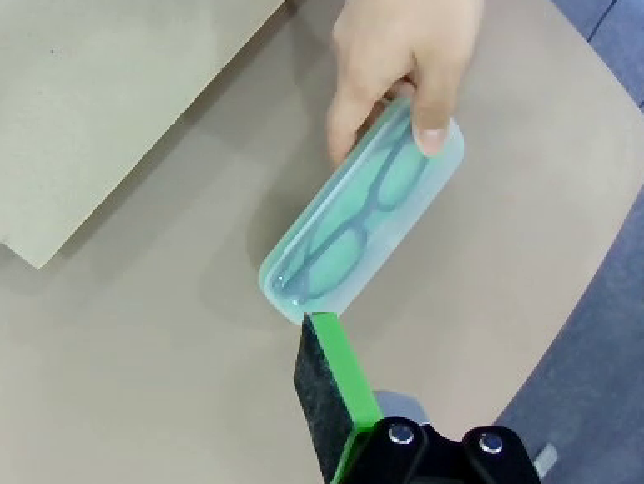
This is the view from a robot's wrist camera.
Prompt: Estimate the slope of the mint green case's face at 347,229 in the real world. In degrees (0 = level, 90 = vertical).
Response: 23 degrees

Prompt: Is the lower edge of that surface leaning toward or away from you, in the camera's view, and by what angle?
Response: away from me by 26 degrees

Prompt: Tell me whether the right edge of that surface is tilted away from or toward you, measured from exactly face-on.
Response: away from me

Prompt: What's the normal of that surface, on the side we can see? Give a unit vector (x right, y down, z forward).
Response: (0.38, 0.42, -0.83)

